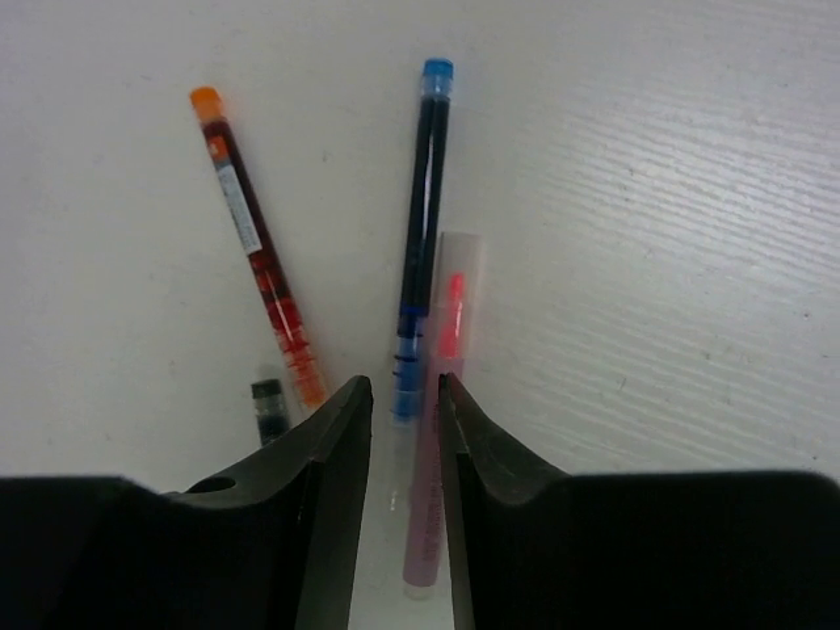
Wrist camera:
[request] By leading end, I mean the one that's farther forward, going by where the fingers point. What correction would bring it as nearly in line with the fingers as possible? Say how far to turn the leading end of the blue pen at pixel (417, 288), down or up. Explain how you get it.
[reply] Ends: upper (438, 59); lower (396, 509)
Axis, lower to upper (right, down, forward): x=0.09, y=-0.99, z=-0.11
Fingers: x=0.00, y=-0.76, z=0.65
Result: Turn it down by 47°.
